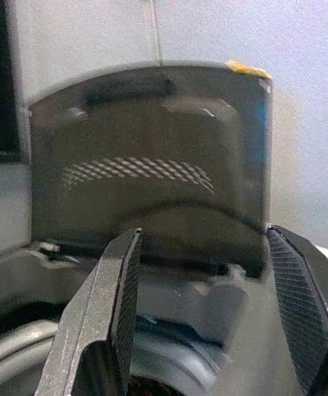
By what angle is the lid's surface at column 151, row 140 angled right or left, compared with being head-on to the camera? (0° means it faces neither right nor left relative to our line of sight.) Left by 27 degrees
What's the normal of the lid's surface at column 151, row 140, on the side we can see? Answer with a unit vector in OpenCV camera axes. (-0.42, 0.21, -0.88)
